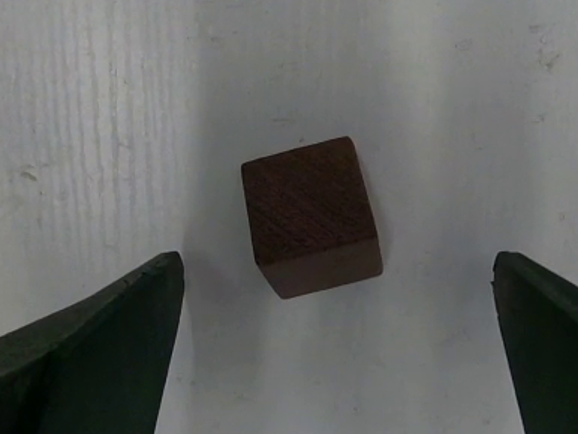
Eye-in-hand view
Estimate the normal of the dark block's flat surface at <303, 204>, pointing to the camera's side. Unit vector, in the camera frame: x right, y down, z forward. (-0.12, -0.27, -0.95)
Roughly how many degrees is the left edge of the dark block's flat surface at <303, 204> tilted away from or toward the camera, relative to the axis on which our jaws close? 1° away from the camera
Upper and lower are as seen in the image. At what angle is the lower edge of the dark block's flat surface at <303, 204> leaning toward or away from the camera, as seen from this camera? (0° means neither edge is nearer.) 17° toward the camera
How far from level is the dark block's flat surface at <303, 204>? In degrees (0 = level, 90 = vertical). 36°
